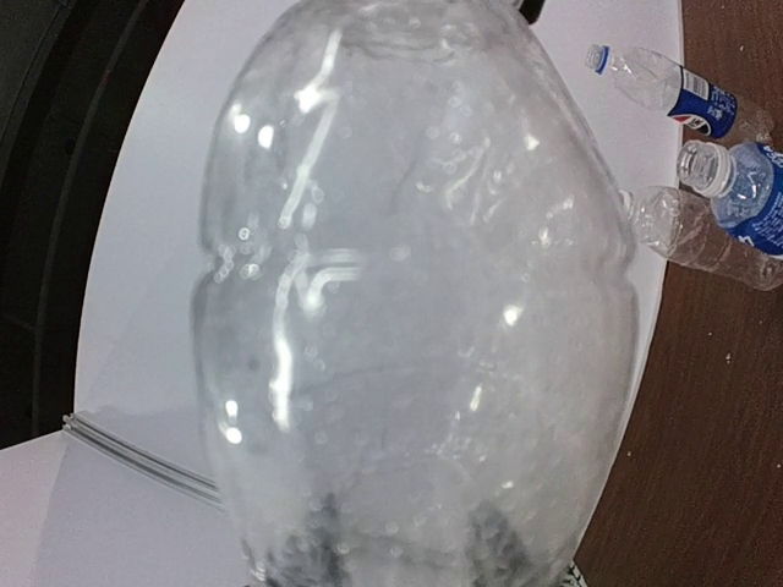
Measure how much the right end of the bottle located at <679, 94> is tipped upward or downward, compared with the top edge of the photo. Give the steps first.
Ends: right <767, 145>; left <587, 53>
Result: 27° down
